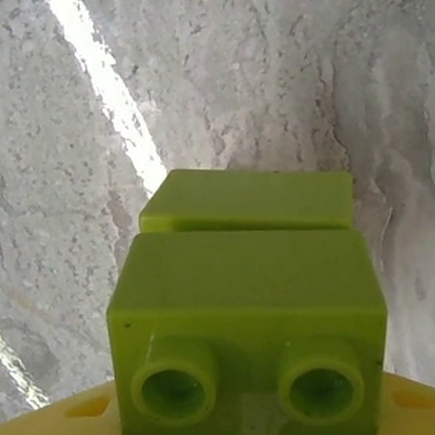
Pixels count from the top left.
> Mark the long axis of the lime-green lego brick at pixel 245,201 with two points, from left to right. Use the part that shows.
138,204 and 351,197
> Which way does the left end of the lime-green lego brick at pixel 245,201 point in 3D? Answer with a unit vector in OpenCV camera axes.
x=-1.00, y=0.03, z=0.08
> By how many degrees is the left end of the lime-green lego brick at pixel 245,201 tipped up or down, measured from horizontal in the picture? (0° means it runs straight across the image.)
down by 2°
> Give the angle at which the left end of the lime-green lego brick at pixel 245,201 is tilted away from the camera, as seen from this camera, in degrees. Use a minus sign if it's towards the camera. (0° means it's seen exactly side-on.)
2
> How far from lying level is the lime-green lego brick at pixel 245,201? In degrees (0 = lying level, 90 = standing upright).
9°
